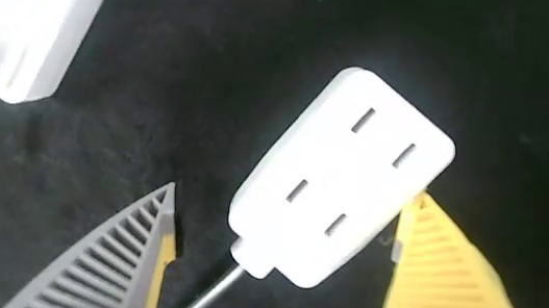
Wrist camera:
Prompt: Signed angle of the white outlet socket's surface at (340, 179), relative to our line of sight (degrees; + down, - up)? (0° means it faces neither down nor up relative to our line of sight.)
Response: 13

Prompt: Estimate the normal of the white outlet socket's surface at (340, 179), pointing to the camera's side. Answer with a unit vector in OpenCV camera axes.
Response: [0.05, 0.17, -0.98]

